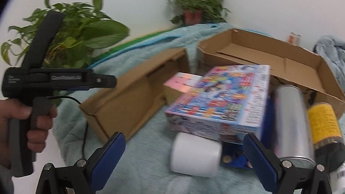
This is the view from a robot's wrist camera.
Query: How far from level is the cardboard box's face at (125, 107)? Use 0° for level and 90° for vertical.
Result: 80 degrees
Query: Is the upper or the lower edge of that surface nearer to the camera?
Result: Upper
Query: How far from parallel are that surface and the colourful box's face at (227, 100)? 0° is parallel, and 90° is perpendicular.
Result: 87 degrees
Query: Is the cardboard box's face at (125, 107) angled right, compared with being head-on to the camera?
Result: Yep
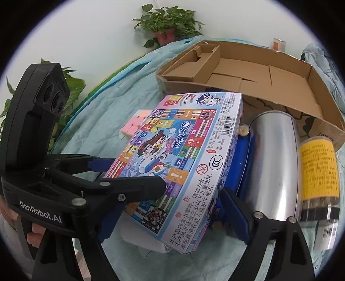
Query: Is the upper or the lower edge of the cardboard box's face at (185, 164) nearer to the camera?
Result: Lower
